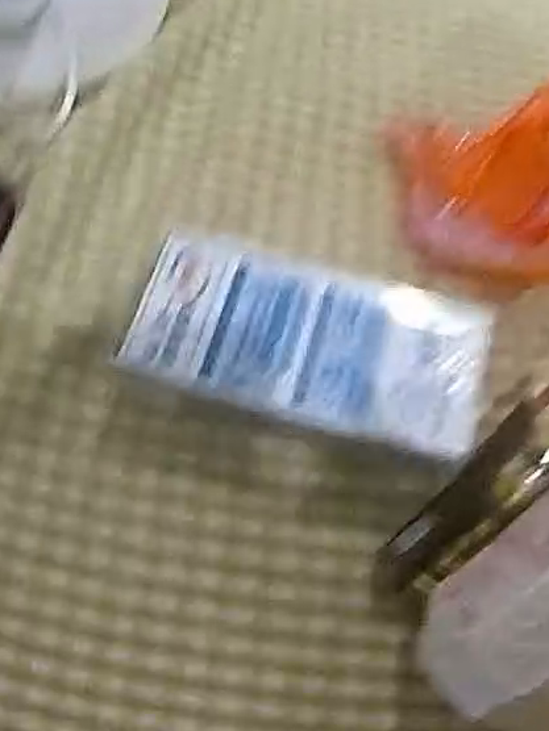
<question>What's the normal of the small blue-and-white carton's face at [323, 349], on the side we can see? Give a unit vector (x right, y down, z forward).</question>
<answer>(0.04, -0.35, -0.93)</answer>
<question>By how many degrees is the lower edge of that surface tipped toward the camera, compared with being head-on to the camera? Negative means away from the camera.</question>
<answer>22</answer>
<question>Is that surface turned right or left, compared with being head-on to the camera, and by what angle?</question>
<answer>right by 6°</answer>
